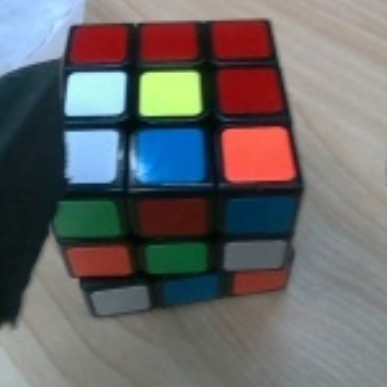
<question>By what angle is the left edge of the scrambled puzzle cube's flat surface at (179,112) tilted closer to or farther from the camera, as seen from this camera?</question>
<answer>3 deg farther from the camera</answer>
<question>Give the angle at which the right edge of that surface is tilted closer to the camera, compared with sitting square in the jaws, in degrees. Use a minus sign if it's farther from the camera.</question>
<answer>3</answer>
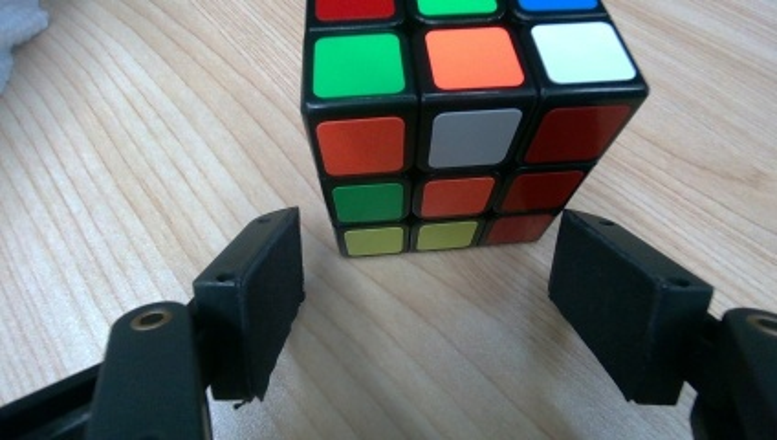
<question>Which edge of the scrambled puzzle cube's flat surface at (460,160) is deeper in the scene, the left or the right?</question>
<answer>the right edge</answer>
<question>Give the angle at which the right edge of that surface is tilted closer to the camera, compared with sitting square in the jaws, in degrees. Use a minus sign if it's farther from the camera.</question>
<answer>-4</answer>
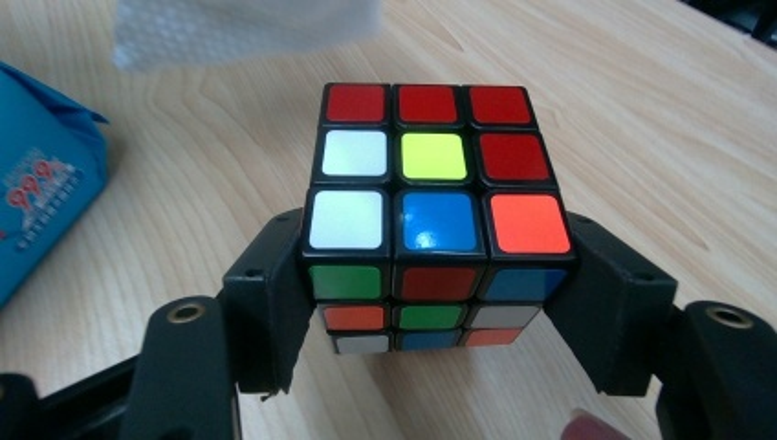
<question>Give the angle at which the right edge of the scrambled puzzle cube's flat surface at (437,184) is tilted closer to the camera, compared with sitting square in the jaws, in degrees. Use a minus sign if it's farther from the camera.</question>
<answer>-1</answer>
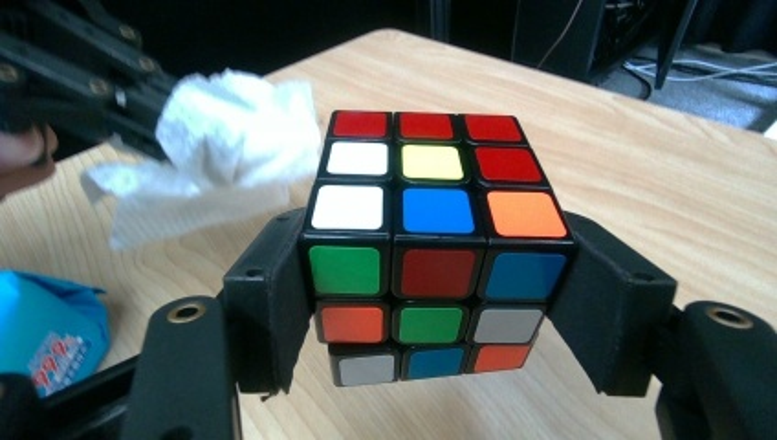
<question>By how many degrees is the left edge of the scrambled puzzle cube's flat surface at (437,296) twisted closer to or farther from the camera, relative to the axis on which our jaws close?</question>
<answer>1 deg closer to the camera</answer>
